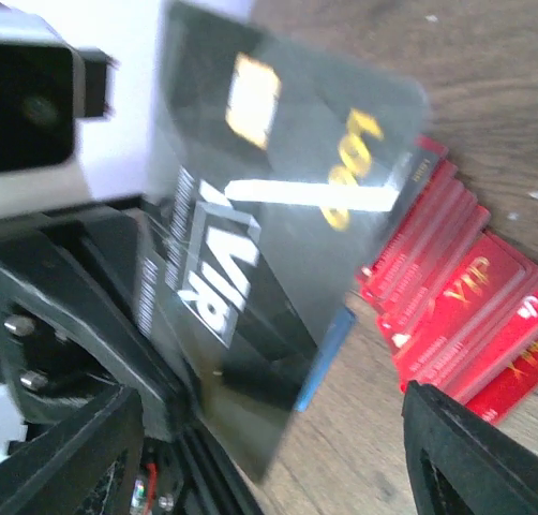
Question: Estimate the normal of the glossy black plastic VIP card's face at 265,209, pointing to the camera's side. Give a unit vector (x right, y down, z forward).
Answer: x=-0.68, y=0.24, z=-0.70

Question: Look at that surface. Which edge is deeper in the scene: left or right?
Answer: left

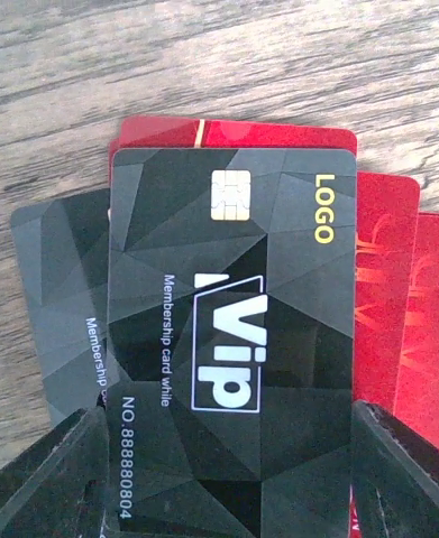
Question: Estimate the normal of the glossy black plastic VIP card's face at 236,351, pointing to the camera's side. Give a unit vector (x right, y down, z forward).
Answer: x=-0.02, y=-0.06, z=-1.00

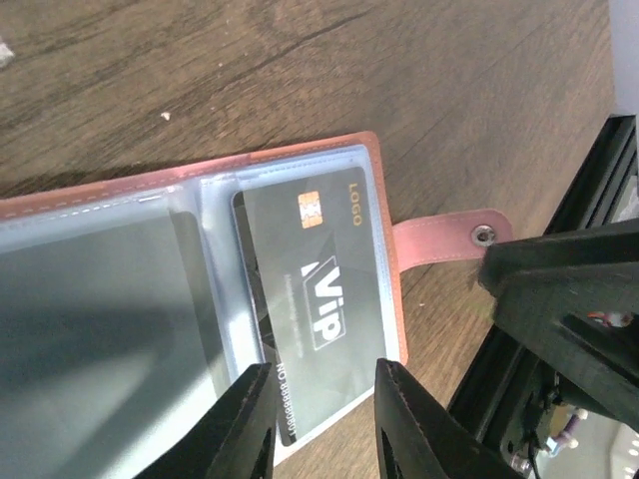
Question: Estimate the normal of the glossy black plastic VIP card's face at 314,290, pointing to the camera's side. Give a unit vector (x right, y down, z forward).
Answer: x=0.66, y=0.06, z=-0.74

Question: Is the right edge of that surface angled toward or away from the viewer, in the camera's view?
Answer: away

